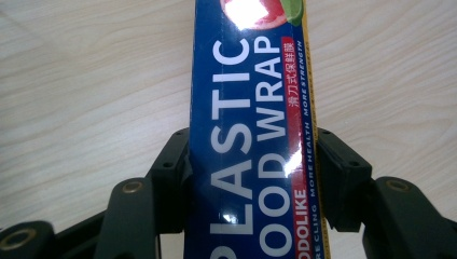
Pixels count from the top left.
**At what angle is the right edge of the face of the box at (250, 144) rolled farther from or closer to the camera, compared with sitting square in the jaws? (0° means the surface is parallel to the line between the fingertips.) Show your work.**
Normal (right, down, forward): [-0.08, -0.27, -0.96]
Line between the fingertips: [1.00, 0.00, 0.00]
Result: closer by 4°

